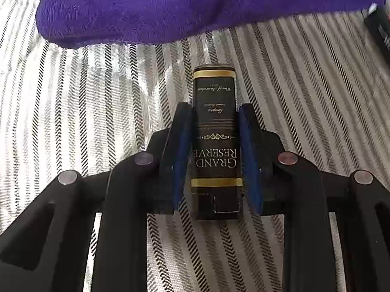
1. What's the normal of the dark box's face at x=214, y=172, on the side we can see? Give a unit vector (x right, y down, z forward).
[-0.07, -0.12, -0.99]
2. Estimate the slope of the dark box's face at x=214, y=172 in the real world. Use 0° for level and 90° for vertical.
5 degrees
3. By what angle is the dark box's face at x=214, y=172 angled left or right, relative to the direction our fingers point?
1 degree left
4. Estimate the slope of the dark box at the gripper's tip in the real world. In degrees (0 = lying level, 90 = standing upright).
1 degree
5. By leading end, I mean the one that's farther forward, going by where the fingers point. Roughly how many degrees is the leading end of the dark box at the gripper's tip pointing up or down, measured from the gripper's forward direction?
43 degrees up
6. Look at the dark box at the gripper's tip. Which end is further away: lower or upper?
the upper end
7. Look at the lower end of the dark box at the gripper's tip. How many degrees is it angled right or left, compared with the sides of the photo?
1 degree right
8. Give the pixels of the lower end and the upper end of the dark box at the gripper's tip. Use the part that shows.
x=217, y=219 and x=215, y=65
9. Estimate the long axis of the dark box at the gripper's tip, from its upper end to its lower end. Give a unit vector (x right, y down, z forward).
[-0.02, 0.99, -0.15]
